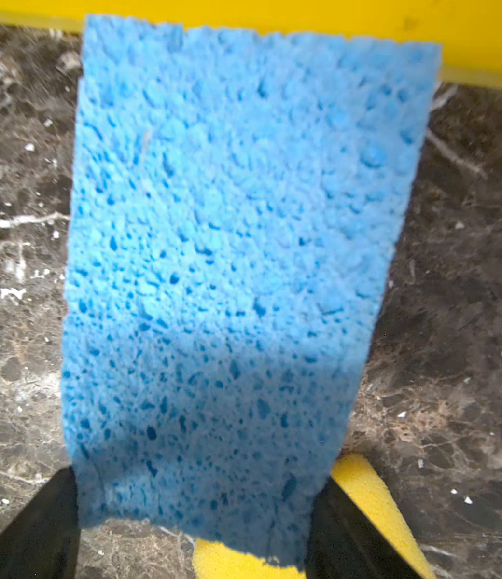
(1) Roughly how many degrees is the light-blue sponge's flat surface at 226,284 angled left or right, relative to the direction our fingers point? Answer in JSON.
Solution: {"direction": "left", "degrees": 9}
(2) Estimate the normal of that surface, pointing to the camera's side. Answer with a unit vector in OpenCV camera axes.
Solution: [0.04, 0.13, -0.99]
